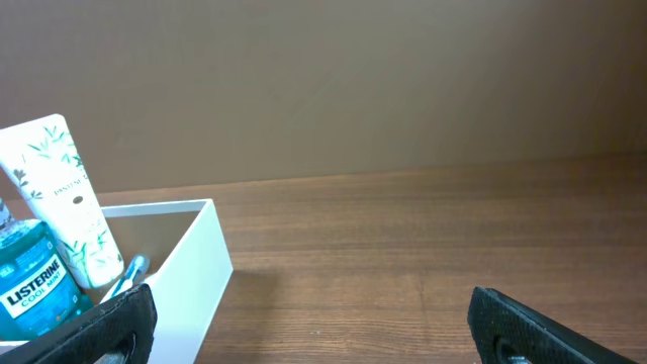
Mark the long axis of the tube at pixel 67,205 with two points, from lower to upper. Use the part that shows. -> 108,282 and 21,120
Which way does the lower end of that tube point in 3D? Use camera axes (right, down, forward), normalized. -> [0.19, 0.91, 0.36]
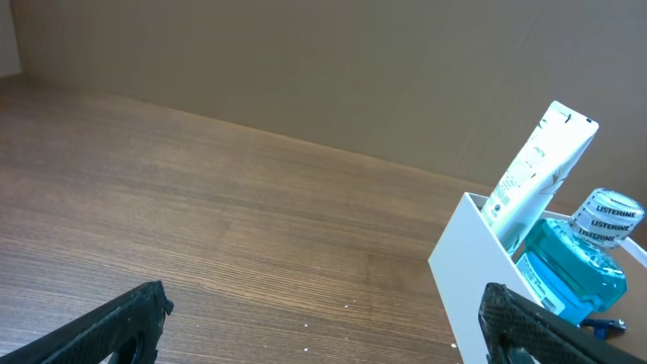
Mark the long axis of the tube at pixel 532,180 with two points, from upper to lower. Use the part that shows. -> 579,109 and 490,244
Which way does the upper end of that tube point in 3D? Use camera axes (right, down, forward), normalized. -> [0.31, -0.86, -0.41]
